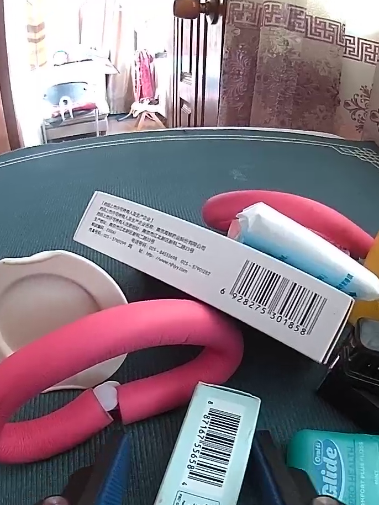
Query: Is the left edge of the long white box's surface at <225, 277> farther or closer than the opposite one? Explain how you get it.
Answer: Normal (right, down, forward): x=-0.32, y=-0.30, z=-0.90
Result: farther
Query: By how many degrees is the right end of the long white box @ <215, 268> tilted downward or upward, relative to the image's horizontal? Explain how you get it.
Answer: Ends: right <343, 334>; left <83, 213>
Result: 25° down
